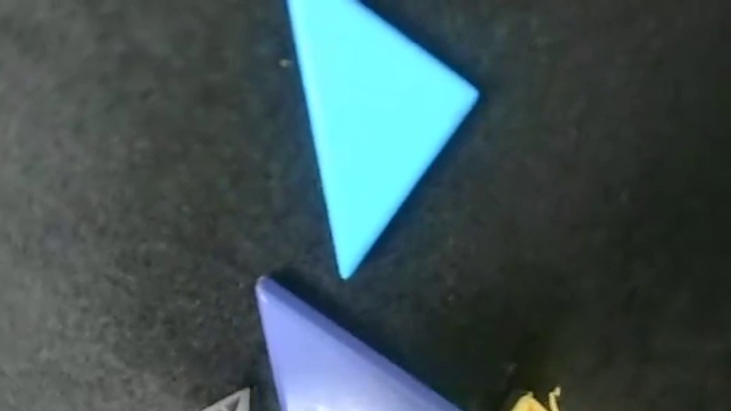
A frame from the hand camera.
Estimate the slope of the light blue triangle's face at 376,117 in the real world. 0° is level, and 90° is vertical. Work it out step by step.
Normal (right, down, forward): x=0.02, y=0.20, z=-0.98
Up: x=0.02, y=0.20, z=-0.98
Result: 0 deg
